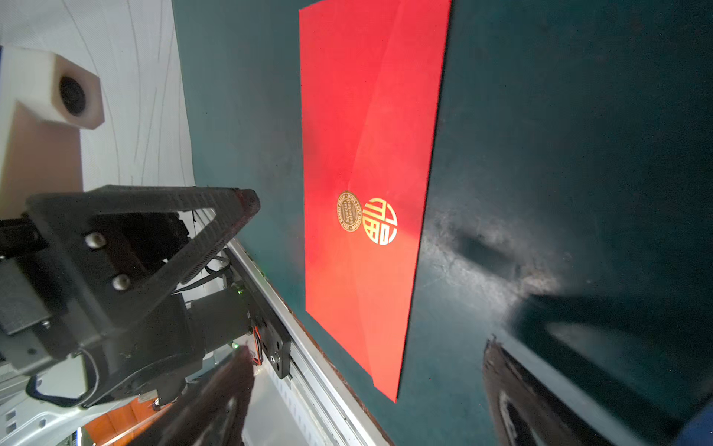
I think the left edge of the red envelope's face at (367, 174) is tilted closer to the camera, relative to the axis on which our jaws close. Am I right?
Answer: No
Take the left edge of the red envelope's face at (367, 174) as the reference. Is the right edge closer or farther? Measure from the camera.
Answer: Closer
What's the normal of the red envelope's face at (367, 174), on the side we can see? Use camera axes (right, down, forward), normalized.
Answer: (-0.73, 0.21, -0.66)
